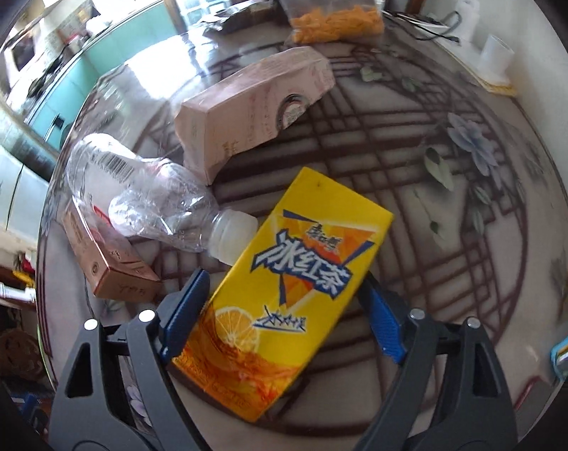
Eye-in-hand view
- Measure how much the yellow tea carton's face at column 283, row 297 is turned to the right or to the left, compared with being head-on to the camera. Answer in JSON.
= {"direction": "left", "degrees": 6}
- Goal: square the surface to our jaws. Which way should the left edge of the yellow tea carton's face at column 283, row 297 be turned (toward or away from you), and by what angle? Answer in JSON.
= {"turn": "toward", "degrees": 7}
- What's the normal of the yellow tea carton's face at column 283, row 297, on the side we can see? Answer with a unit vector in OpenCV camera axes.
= [-0.11, -0.30, -0.95]
